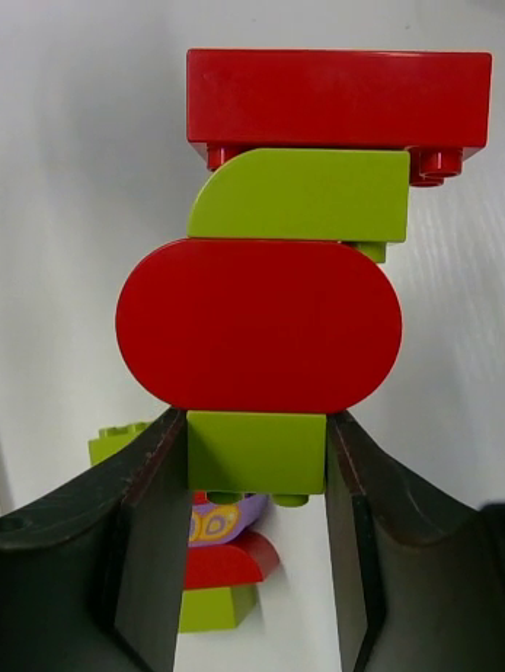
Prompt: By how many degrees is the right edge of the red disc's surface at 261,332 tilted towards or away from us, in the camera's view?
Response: 4° towards

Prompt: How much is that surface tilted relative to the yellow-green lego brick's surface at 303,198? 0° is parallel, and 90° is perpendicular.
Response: 1°

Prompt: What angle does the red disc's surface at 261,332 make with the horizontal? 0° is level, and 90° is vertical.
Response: 20°

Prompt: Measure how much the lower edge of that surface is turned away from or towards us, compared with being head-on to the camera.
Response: 8° away

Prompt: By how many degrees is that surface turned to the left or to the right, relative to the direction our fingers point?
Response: 2° left

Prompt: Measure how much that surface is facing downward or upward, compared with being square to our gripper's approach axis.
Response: 40° up

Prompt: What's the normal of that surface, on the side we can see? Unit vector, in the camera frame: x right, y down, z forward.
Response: x=-0.08, y=0.14, z=-0.99

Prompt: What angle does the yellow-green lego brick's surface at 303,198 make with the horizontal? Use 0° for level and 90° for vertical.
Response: 20°

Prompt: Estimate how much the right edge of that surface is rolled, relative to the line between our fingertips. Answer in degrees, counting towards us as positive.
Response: 1

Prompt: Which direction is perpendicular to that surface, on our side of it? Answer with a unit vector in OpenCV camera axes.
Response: x=-0.06, y=0.15, z=-0.99

